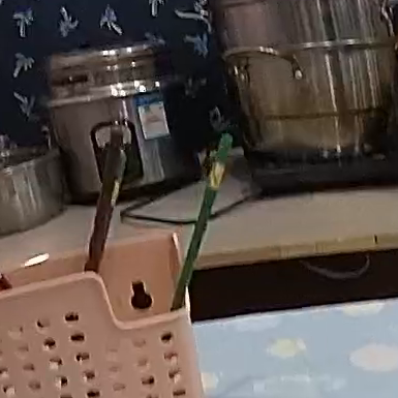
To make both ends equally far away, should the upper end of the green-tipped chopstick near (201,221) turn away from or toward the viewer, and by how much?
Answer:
0 degrees
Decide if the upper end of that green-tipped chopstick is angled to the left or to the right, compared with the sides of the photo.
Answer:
to the right
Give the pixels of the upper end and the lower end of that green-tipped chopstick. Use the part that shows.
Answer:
(227,133) and (174,310)
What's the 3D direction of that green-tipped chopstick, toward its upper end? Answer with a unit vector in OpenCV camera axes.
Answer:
(0.29, -0.96, 0.04)
